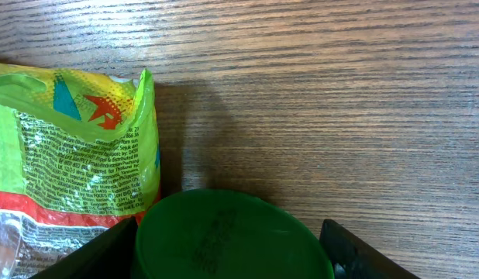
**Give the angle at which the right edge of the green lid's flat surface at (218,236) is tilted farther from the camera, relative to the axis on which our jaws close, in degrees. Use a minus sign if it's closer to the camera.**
11

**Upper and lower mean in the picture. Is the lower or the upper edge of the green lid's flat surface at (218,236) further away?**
the upper edge

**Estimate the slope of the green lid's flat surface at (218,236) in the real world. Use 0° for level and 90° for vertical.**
85°

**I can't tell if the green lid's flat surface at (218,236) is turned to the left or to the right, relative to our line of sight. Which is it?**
right

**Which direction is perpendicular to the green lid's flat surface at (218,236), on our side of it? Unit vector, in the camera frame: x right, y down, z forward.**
[0.20, -0.92, -0.34]

